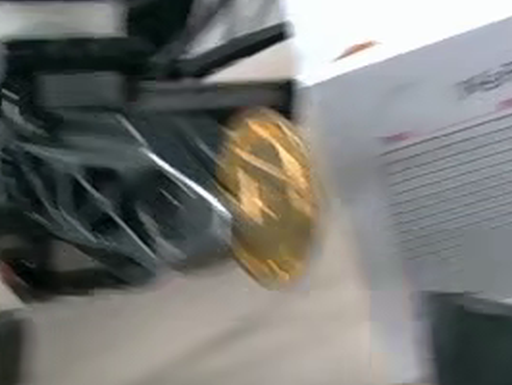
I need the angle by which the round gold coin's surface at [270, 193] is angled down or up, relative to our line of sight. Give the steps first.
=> Normal (right, down, forward): x=-0.52, y=-0.10, z=-0.85
Result: up by 7°
